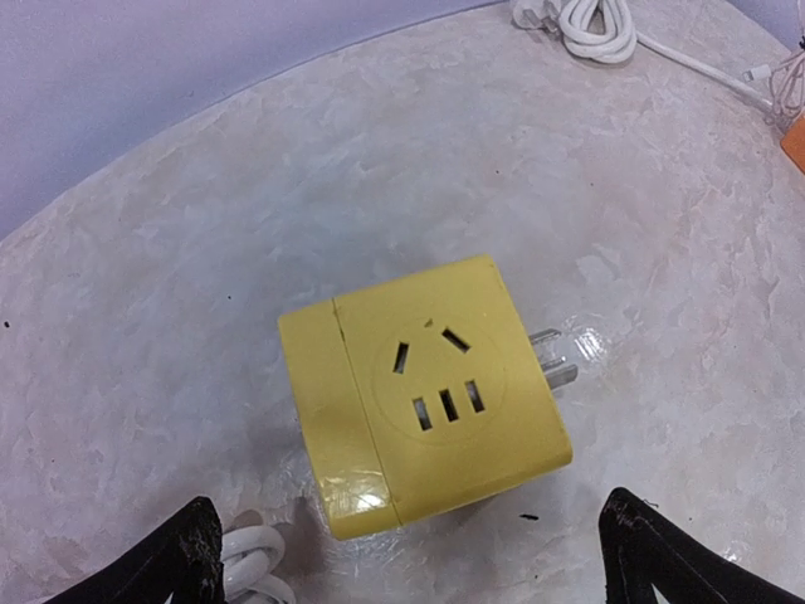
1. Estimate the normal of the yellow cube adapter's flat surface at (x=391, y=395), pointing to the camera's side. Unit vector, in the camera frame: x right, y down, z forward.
x=-0.05, y=-0.41, z=-0.91
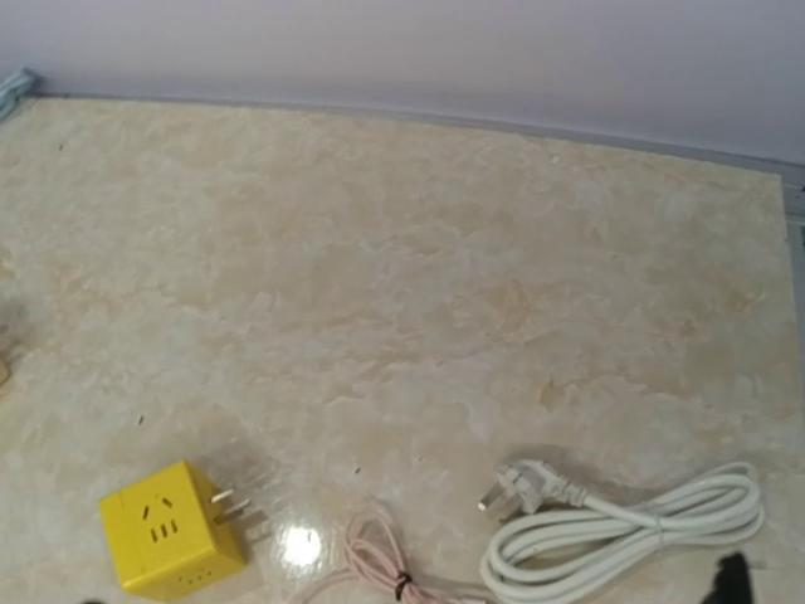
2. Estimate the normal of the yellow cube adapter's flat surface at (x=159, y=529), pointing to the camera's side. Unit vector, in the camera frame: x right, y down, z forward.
x=-0.07, y=-0.52, z=-0.85
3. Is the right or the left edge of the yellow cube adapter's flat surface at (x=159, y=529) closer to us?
Right.
